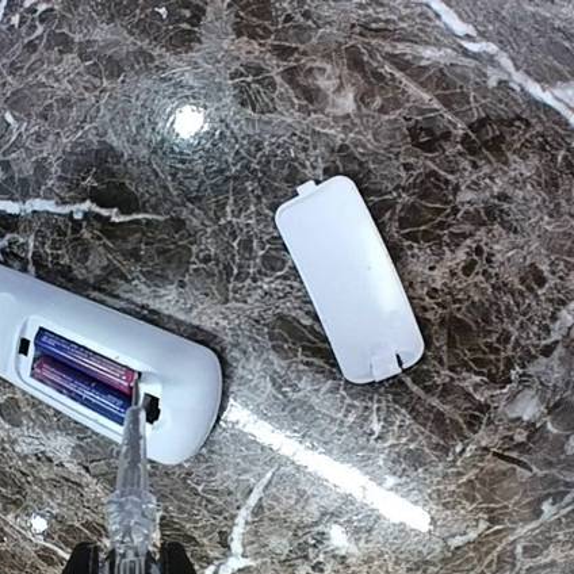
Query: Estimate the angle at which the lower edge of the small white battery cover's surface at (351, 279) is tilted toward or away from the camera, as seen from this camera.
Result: 4 degrees away.
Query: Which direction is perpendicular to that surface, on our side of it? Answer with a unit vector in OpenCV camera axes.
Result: x=-0.24, y=0.09, z=-0.97
